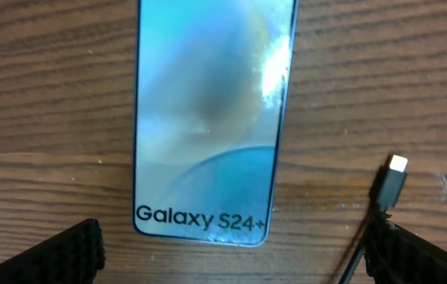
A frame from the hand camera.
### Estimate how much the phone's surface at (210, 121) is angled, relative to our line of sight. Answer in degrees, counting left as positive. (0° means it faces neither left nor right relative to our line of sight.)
5

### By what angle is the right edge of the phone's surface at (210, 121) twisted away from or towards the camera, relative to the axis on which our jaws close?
1 deg towards

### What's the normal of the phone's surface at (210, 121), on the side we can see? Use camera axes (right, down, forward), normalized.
(-0.03, 0.20, -0.98)

